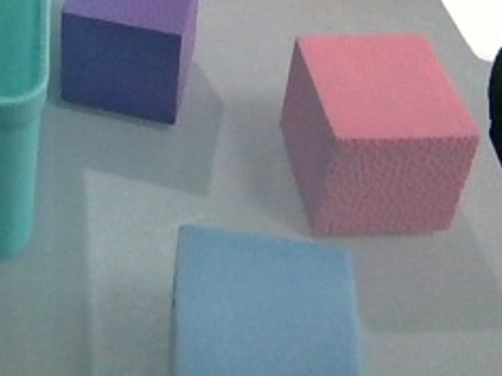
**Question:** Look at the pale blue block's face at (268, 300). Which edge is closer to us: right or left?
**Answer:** the left edge

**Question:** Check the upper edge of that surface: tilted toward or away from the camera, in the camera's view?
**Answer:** away from the camera

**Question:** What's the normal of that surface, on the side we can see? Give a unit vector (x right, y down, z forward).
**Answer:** (0.13, -0.63, -0.76)

